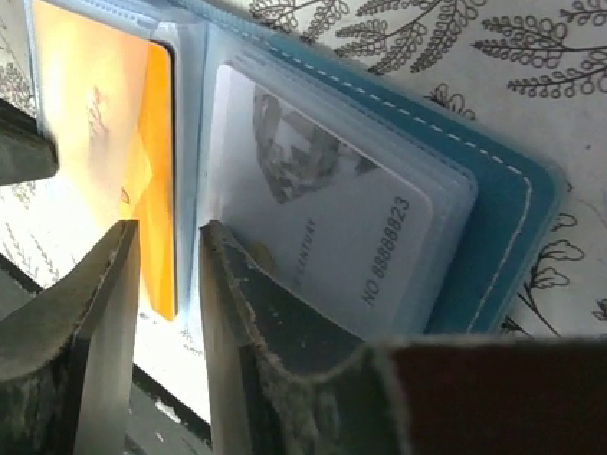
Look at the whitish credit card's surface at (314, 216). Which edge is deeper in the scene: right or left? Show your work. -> Normal (right, down, forward): [-0.68, 0.35, -0.65]
Result: Left.
